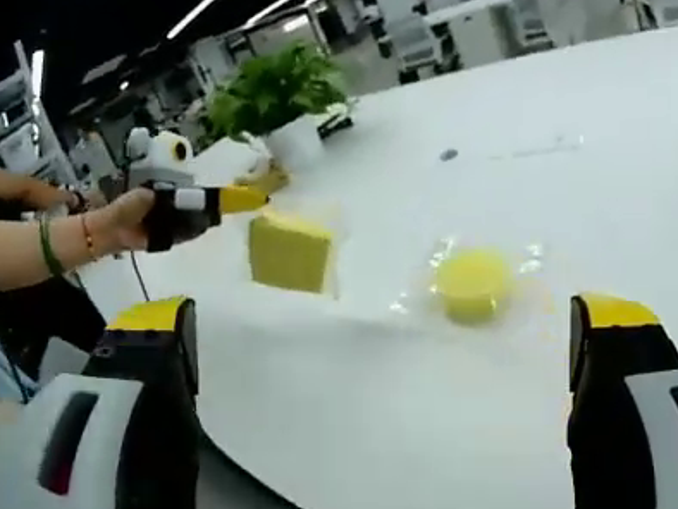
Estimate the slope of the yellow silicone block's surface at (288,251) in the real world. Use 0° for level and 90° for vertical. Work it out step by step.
Normal (right, down, forward): x=-0.17, y=0.26, z=-0.95
Up: x=-0.44, y=-0.73, z=-0.53
Result: 67°
